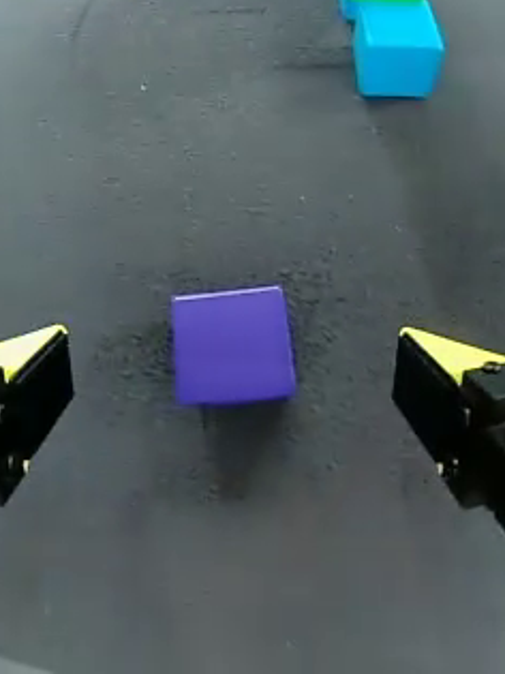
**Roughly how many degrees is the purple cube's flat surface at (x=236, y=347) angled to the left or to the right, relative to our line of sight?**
left by 4 degrees

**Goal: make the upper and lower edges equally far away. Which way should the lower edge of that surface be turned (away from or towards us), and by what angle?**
turn it away from us by 6 degrees

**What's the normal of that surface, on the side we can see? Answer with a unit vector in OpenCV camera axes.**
[-0.04, -0.13, -0.99]

